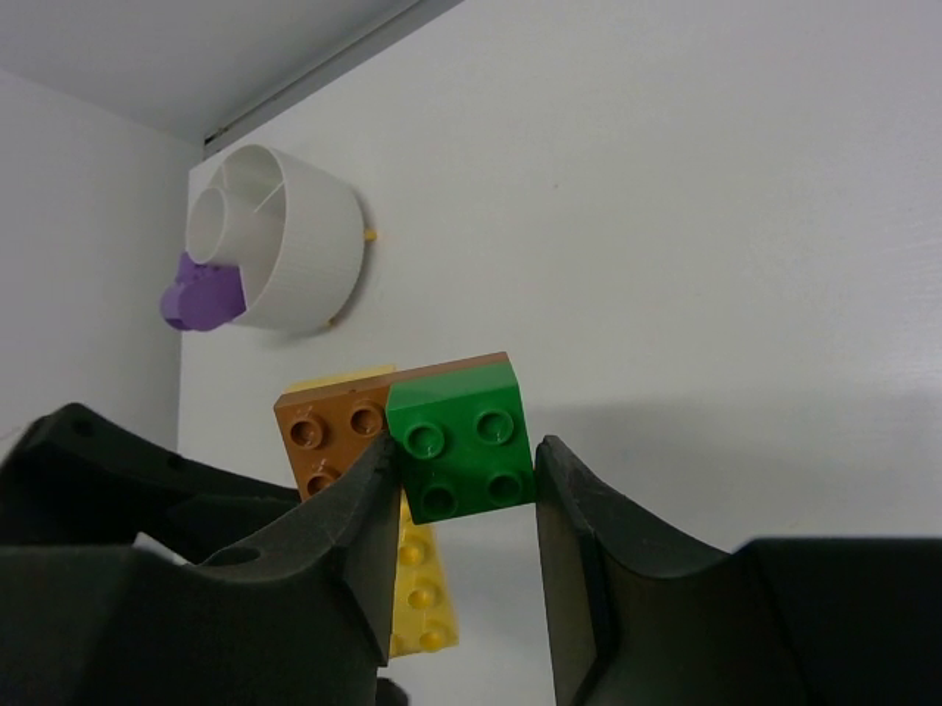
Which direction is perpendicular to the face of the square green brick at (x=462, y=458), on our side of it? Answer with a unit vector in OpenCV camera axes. x=-0.01, y=0.29, z=-0.96
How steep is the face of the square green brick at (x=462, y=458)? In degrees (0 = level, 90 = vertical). 44 deg.
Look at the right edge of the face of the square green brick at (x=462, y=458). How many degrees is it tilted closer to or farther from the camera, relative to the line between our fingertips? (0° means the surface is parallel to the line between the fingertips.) 0 deg.
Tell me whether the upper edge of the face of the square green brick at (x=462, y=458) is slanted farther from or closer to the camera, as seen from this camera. Closer.
